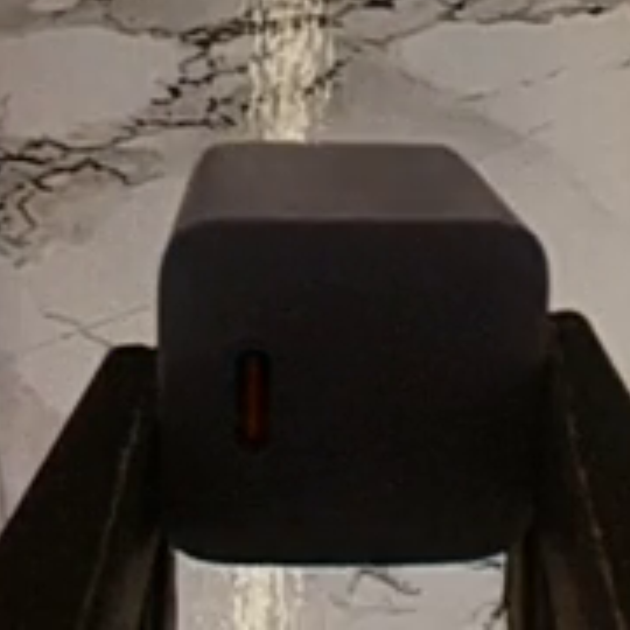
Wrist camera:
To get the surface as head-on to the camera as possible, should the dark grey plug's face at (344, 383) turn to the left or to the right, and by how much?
turn it to the left by 2 degrees

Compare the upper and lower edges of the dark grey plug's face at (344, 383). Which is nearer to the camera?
the upper edge

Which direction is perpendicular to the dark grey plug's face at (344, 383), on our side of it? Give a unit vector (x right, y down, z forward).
(0.01, 0.25, -0.97)

